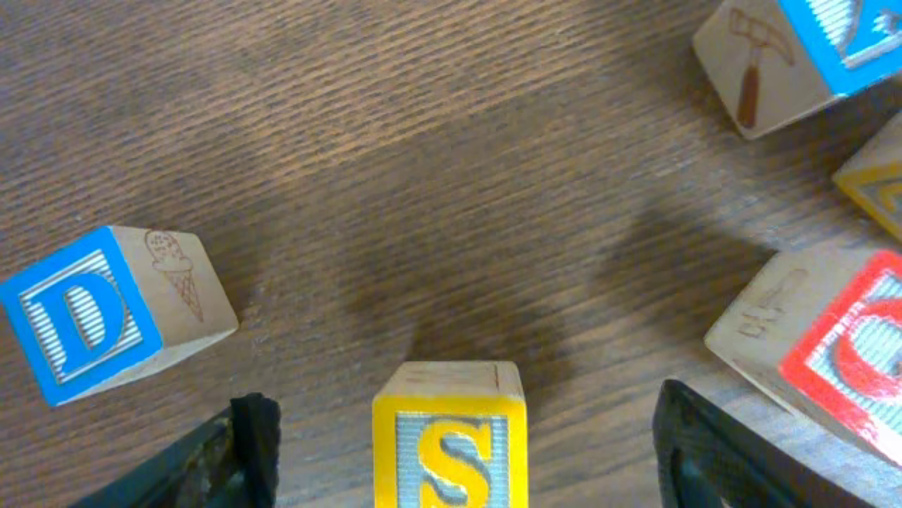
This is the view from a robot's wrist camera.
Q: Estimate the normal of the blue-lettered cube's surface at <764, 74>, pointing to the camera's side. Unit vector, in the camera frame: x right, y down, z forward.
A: [-0.87, 0.47, 0.11]
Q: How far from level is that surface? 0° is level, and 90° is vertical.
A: 88°
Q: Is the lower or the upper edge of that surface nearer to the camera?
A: upper
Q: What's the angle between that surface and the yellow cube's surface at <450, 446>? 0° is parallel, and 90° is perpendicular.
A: 90°
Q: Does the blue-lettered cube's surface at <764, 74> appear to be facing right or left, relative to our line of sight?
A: left
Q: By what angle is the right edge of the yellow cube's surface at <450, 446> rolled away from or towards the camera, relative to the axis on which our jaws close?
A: towards by 8°
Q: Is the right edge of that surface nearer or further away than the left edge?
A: nearer
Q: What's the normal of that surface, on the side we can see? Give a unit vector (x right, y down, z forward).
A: [-0.13, -0.02, -0.99]
